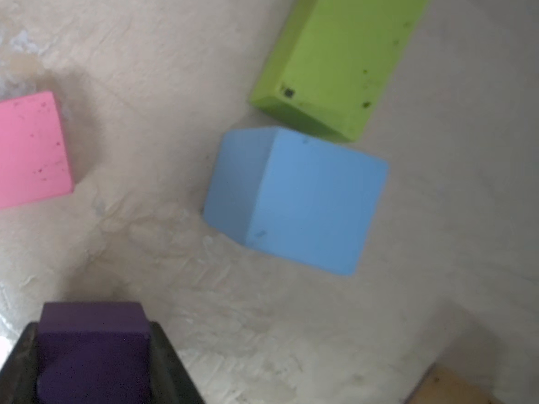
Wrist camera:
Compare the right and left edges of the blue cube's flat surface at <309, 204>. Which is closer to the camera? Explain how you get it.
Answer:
Normal (right, down, forward): x=0.51, y=0.16, z=-0.85
Result: The left edge
